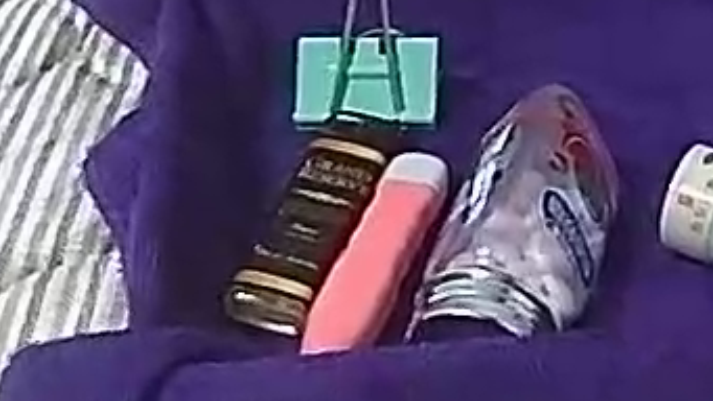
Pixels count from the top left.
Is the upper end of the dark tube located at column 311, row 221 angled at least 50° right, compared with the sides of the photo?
No
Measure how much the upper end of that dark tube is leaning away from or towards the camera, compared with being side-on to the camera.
Away from the camera by 45°
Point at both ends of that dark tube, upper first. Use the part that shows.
column 372, row 108 and column 252, row 334
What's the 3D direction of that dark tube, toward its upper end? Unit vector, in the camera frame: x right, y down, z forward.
x=0.31, y=-0.62, z=0.72
